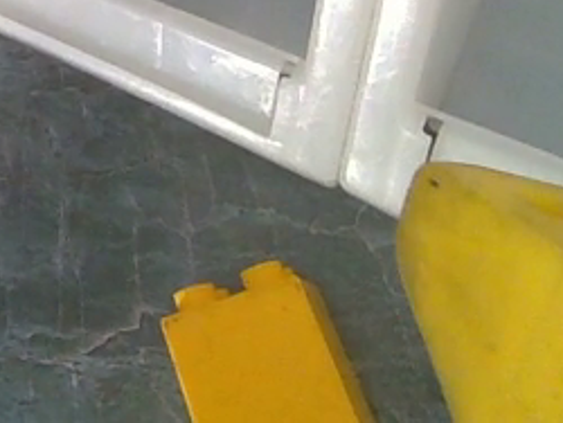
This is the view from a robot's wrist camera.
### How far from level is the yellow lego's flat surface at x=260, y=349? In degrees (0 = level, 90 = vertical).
2°

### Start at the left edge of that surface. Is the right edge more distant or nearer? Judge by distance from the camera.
nearer

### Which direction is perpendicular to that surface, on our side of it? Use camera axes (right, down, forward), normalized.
(-0.16, -0.16, -0.97)

